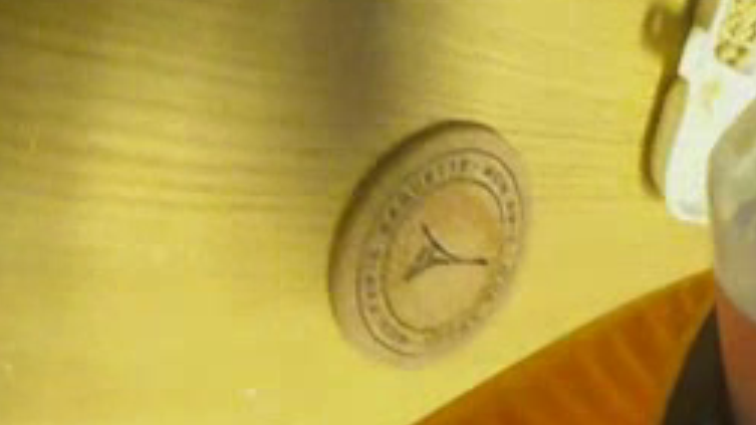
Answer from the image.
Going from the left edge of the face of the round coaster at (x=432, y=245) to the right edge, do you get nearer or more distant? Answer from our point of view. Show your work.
Normal (right, down, forward): x=0.67, y=0.25, z=-0.70
Result: More distant

